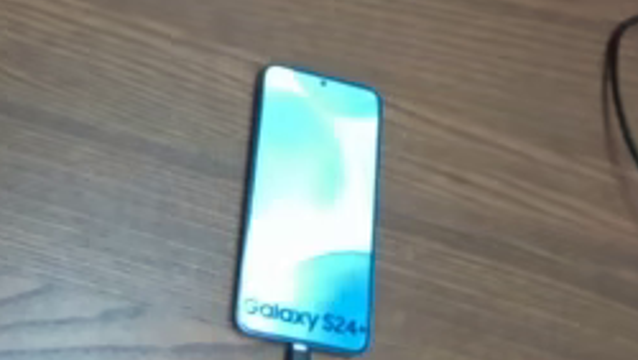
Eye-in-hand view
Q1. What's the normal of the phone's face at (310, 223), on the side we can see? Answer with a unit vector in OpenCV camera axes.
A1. x=0.43, y=-0.30, z=-0.85

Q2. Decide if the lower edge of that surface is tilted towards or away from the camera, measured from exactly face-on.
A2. towards

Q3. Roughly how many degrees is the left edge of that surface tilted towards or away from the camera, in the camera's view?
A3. towards by 26°

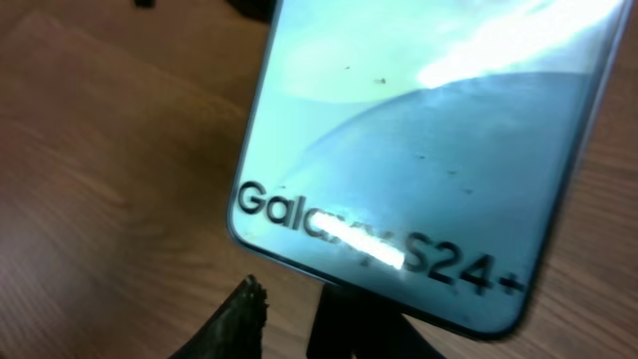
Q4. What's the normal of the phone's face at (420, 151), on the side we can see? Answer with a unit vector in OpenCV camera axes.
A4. x=-0.32, y=-0.06, z=-0.95

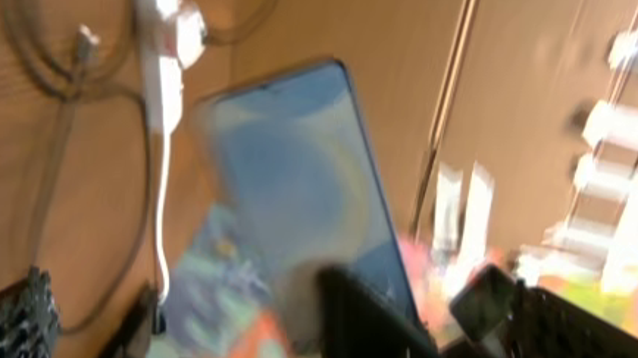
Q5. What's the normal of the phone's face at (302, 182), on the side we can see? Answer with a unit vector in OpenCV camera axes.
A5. x=0.18, y=0.25, z=-0.95

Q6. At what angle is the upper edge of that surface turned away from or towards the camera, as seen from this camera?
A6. towards by 15°

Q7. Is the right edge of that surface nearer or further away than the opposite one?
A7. further away

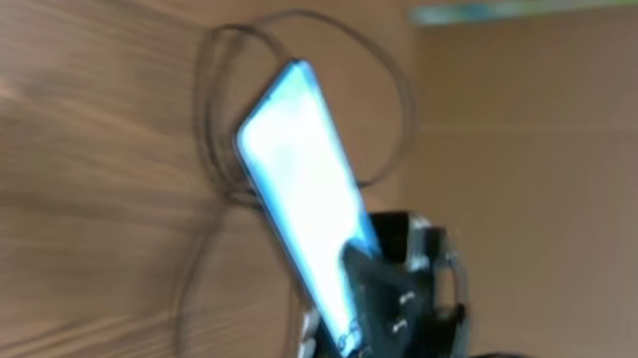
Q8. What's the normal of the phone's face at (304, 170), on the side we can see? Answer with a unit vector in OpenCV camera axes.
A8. x=0.85, y=-0.12, z=-0.51

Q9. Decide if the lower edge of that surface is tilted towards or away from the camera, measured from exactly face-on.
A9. towards

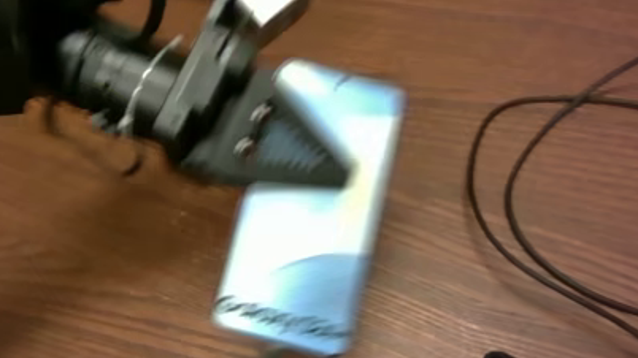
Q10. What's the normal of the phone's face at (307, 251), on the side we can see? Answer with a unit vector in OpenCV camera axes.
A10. x=0.00, y=-0.28, z=-0.96

